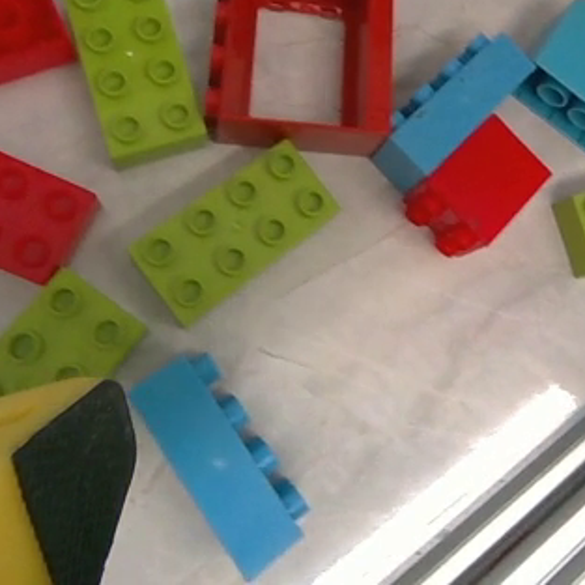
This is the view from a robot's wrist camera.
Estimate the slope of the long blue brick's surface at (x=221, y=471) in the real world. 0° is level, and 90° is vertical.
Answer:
2 degrees.
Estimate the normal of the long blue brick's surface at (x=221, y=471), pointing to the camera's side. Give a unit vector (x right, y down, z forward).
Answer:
x=0.09, y=-0.08, z=-0.99
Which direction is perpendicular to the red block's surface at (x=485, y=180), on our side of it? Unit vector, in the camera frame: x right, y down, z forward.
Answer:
x=0.12, y=-0.07, z=-0.99
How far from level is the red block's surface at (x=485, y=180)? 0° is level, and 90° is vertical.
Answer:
1 degree.
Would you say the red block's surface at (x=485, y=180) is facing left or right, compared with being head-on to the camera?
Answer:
Right.
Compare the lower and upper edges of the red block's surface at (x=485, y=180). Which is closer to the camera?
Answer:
The lower edge.
